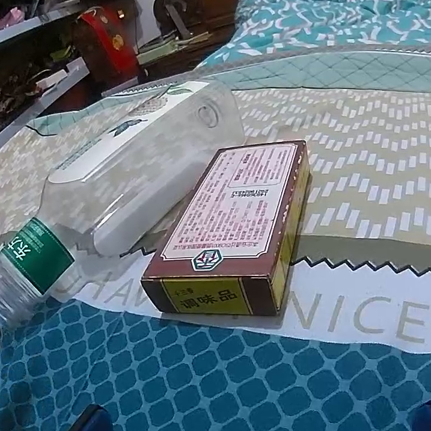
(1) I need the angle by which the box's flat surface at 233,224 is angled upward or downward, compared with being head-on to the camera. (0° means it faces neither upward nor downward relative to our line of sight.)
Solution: 54° upward.
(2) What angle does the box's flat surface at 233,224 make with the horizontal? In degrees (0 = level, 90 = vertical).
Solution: 2°.
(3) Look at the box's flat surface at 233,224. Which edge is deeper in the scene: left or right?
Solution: The left edge.
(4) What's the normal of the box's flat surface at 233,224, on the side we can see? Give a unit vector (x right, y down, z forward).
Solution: (-0.29, -0.79, -0.54)
